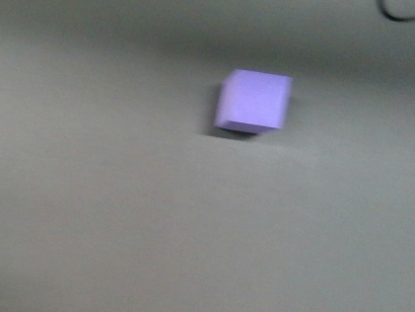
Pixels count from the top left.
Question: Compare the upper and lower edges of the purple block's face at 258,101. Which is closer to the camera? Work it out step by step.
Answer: Normal (right, down, forward): [0.21, -0.09, -0.97]
Result: lower

